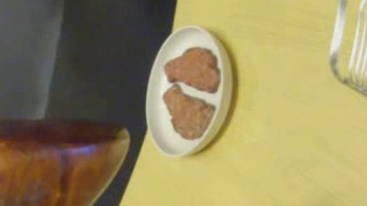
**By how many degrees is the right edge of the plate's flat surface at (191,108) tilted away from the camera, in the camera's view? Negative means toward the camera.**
-51

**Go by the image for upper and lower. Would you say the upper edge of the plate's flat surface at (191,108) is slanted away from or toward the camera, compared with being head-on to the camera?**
Away

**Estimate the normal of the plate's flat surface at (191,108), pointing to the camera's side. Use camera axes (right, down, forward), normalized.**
[-0.78, -0.16, -0.60]

